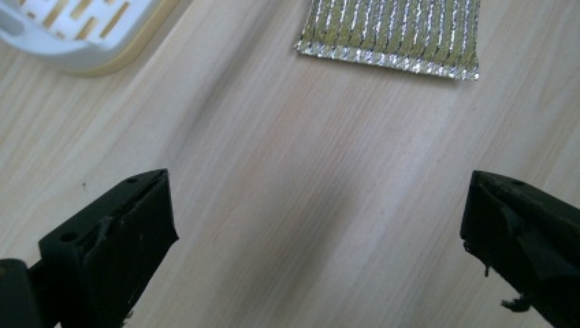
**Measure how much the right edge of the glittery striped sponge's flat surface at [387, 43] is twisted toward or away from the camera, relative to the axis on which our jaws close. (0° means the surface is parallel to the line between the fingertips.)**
Toward by 1°

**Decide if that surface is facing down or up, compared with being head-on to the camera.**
Up

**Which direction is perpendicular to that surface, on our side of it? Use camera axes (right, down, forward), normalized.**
x=-0.01, y=-0.12, z=-0.99

